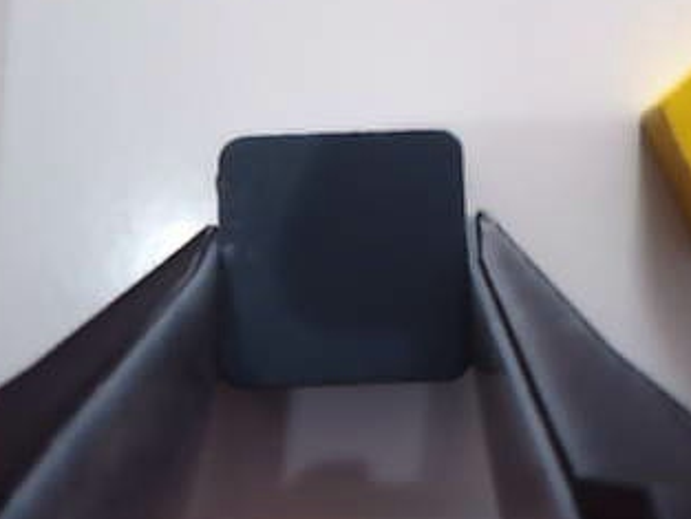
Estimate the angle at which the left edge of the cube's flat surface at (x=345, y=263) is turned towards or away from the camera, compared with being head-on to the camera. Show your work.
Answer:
Normal (right, down, forward): [-0.07, 0.03, -1.00]
Result: away by 4 degrees
